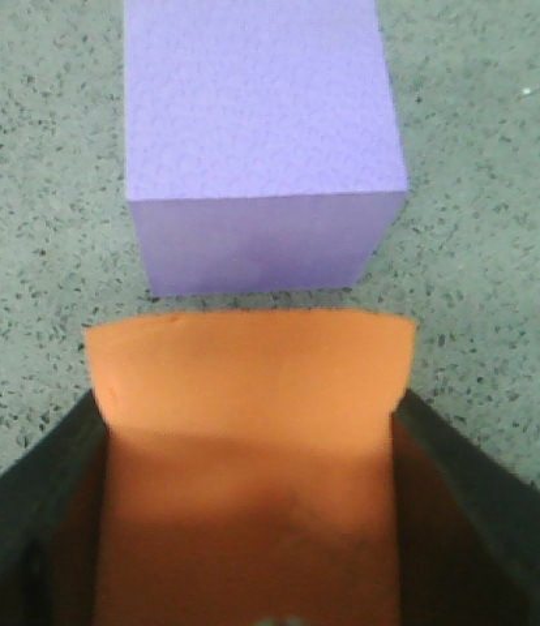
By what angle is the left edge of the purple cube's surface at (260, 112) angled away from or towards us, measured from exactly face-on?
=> 3° towards.
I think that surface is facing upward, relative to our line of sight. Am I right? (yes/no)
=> Yes.
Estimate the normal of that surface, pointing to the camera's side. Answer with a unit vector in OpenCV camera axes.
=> [0.06, -0.34, -0.94]
